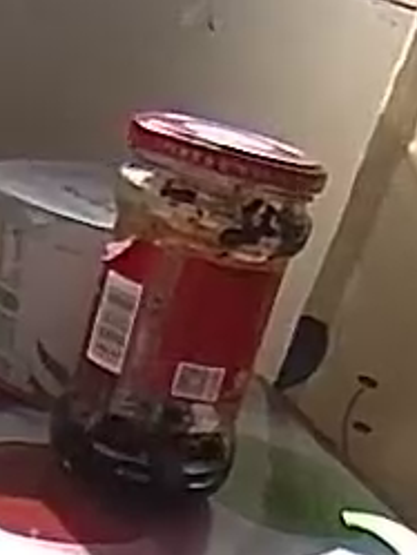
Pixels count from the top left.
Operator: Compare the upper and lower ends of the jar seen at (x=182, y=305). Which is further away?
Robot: lower
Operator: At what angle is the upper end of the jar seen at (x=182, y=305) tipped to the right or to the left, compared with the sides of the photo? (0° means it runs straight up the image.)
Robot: 16° right
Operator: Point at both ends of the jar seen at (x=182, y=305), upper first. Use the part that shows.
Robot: (x=234, y=126) and (x=131, y=486)
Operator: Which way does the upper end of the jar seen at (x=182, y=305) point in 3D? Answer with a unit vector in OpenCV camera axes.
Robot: (0.27, -0.93, -0.23)
